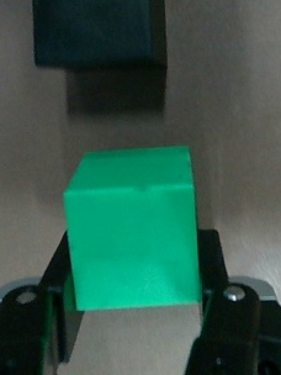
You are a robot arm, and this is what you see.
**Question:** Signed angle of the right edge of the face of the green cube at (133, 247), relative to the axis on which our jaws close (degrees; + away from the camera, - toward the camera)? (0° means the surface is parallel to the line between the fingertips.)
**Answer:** 0

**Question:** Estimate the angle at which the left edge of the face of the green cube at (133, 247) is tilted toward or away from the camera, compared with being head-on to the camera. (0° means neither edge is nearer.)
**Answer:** away by 4°

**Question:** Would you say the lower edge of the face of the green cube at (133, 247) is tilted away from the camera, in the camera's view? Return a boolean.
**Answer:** true

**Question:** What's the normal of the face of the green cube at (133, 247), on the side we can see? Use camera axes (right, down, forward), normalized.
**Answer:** (-0.05, 0.29, -0.96)

